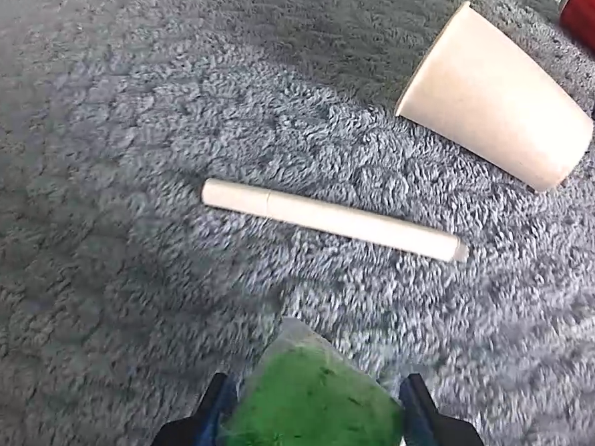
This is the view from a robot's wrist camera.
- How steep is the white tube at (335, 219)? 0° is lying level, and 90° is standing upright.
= 0°
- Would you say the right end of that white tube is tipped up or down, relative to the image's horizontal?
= down
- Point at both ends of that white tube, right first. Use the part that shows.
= (467, 254) and (201, 190)
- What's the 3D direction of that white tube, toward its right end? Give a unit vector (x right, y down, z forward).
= [0.97, 0.23, -0.08]
